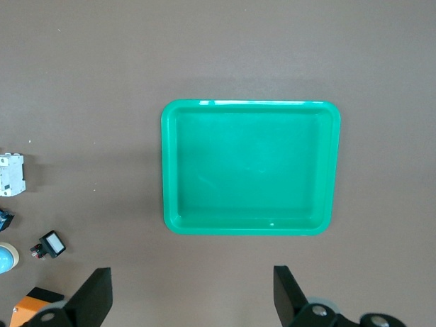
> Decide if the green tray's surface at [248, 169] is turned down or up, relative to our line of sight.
down
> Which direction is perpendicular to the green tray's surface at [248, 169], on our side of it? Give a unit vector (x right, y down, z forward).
x=0.00, y=0.18, z=-0.98
